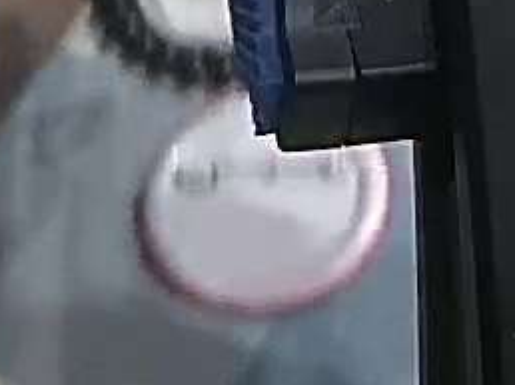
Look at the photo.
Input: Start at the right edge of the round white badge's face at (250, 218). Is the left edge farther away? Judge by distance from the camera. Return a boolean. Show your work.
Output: Normal (right, down, forward): x=-0.21, y=-0.30, z=-0.93
Result: True
